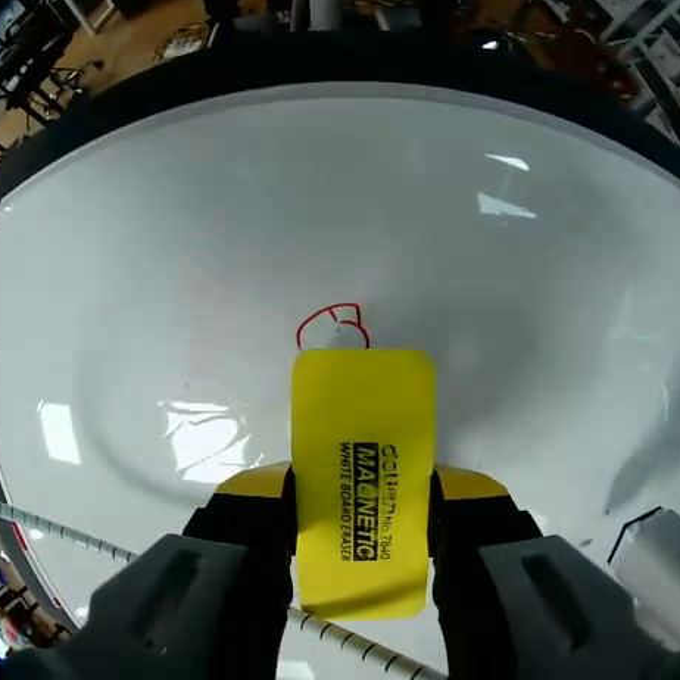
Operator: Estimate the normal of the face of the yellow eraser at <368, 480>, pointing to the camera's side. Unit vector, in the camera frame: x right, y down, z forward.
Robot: x=-0.06, y=-0.20, z=-0.98
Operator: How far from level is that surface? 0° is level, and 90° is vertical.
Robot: 12°
